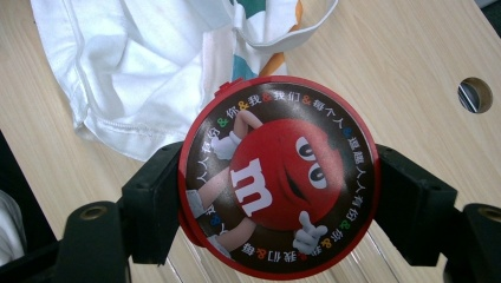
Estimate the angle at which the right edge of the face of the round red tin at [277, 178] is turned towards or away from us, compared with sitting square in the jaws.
away by 1°
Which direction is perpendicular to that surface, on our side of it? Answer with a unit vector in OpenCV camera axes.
x=0.03, y=0.00, z=-1.00
